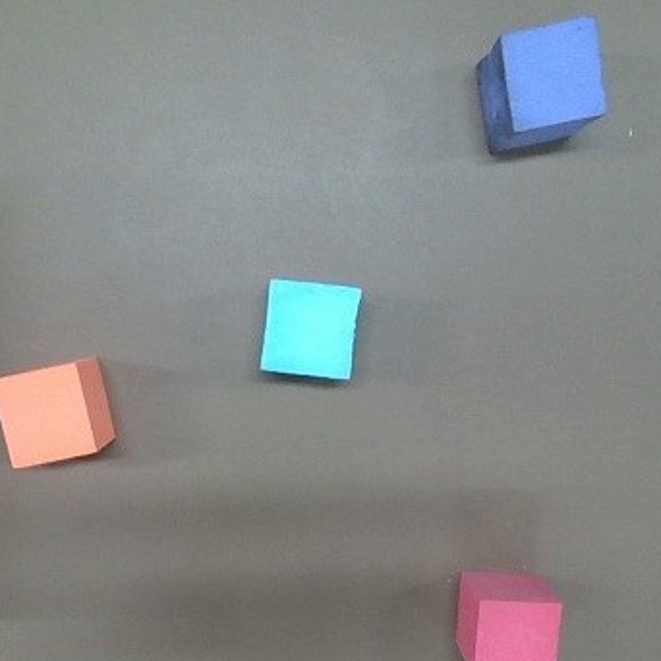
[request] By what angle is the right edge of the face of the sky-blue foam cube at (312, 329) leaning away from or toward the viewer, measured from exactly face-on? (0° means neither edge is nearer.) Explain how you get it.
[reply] Normal (right, down, forward): x=0.05, y=0.03, z=-1.00
Result: away from the viewer by 1 degree
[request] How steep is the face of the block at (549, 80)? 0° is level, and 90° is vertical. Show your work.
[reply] Normal (right, down, forward): x=0.00, y=0.03, z=-1.00
Up: x=0.06, y=0.03, z=-1.00
Result: 4 degrees
